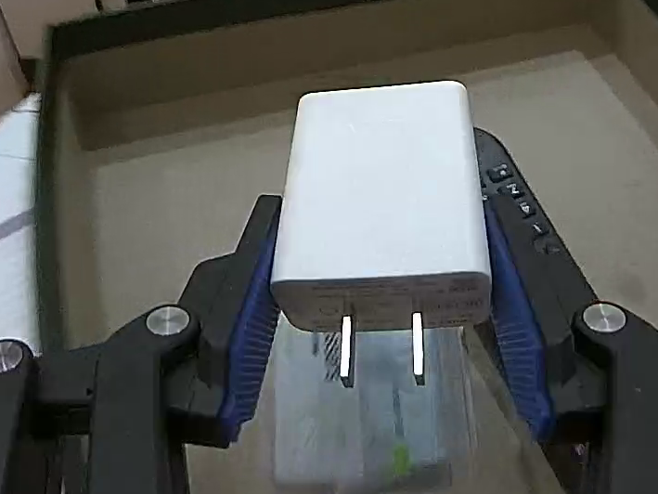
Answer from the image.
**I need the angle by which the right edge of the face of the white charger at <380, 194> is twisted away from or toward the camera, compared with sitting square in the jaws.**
toward by 4°

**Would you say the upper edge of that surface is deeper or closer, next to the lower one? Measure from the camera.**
deeper

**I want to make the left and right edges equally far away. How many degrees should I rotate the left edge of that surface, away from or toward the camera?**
turn it toward the camera by 4°

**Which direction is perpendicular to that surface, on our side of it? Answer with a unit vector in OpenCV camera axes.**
[-0.12, -0.58, -0.81]

